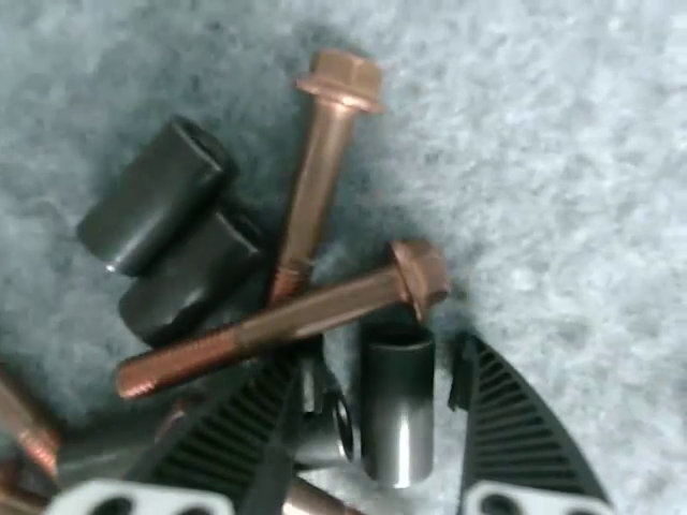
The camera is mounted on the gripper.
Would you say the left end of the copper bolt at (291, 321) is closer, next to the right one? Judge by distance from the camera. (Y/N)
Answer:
N
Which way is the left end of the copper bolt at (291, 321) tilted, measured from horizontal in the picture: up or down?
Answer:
Down
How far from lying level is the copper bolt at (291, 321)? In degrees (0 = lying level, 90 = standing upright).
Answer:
1°
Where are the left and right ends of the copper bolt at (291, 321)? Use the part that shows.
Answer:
(116, 386) and (444, 264)
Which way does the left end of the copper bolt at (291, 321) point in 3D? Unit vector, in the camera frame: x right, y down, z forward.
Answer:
x=-0.93, y=0.35, z=0.12
